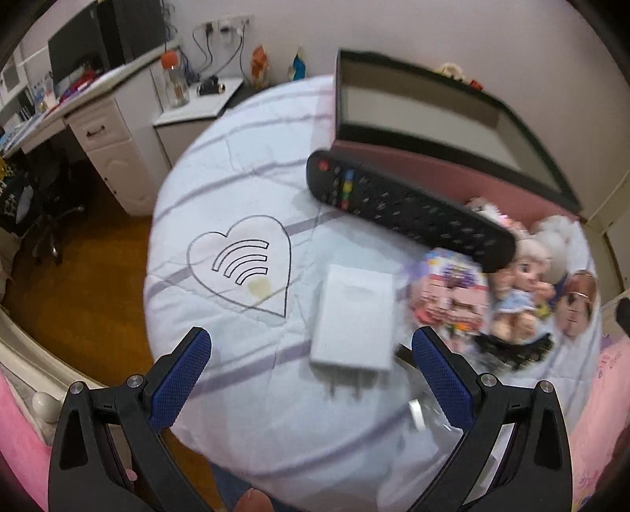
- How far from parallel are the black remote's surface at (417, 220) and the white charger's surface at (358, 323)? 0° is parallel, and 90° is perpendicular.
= 84 degrees
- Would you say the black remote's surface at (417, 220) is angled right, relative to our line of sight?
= no
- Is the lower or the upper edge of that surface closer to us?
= upper
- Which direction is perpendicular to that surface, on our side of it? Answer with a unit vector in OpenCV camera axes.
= [-0.45, 0.71, -0.55]
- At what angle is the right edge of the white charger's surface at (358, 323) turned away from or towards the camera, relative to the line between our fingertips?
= 1 degree away
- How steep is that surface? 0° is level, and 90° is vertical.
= 2 degrees
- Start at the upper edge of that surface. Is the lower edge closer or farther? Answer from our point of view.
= closer
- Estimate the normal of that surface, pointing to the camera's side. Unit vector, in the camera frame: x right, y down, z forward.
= [0.05, -0.50, -0.87]
